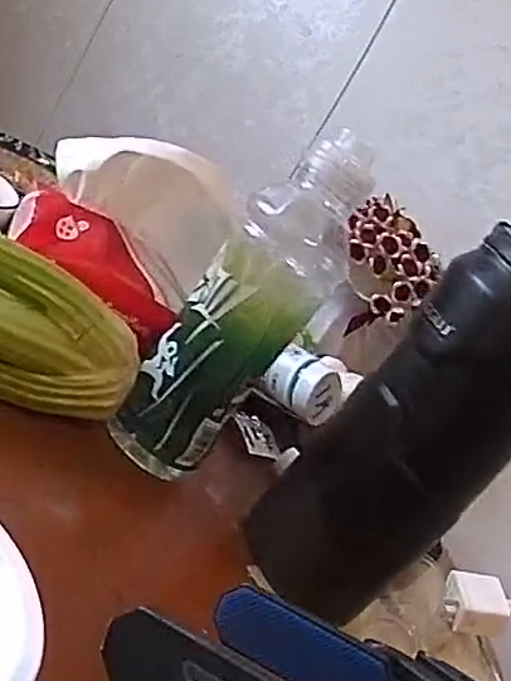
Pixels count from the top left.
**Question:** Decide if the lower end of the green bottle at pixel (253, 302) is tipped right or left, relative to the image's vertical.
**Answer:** left

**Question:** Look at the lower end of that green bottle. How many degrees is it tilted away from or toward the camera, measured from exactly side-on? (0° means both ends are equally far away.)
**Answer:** 7 deg away

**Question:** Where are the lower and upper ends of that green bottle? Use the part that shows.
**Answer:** (131, 459) and (361, 141)

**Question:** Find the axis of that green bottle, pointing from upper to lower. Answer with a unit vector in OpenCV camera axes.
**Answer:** x=-0.63, y=0.76, z=0.15

